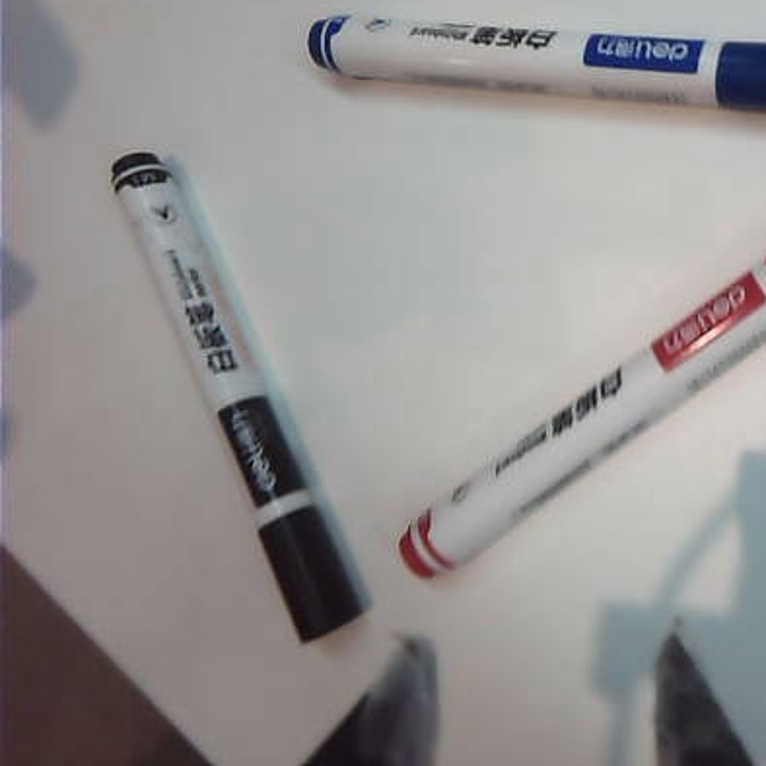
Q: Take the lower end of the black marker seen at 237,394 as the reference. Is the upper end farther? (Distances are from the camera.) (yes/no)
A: yes
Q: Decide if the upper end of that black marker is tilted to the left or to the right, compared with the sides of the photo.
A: to the left
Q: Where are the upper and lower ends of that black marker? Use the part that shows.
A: 135,152 and 334,627
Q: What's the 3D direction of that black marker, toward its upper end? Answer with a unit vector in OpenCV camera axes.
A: (-0.40, -0.88, 0.26)
